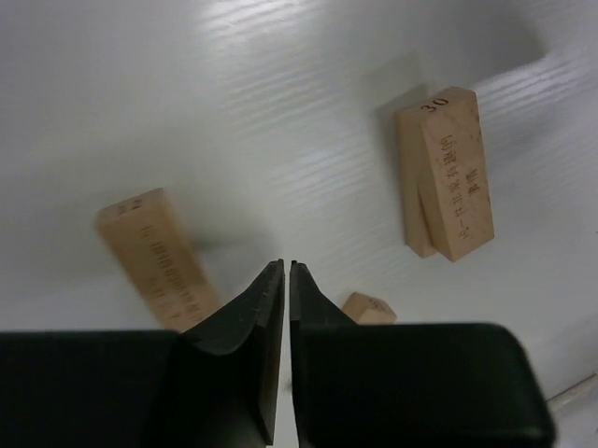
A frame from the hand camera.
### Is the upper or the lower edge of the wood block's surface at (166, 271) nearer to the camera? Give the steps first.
Normal (right, down, forward): x=0.31, y=0.45, z=-0.84
Result: the upper edge

